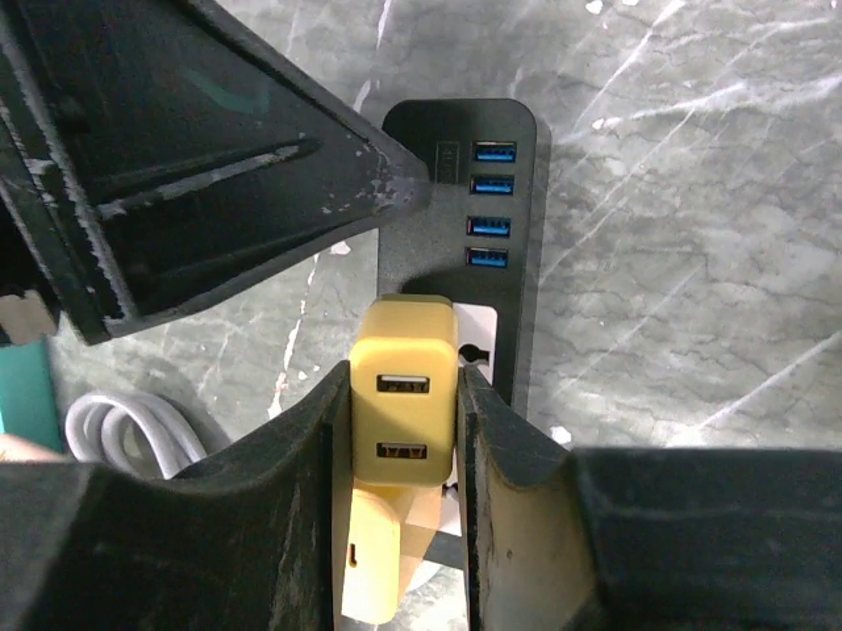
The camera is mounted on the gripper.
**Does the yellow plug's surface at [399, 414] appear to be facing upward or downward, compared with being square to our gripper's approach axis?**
up

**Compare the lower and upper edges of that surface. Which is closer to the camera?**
upper

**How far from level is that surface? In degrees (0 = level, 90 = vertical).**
16°

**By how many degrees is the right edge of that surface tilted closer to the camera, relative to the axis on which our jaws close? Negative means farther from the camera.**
3

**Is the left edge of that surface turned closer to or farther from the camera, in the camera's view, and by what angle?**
7° farther

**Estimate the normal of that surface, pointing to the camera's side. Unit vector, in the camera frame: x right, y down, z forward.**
(-0.07, 0.19, -0.98)

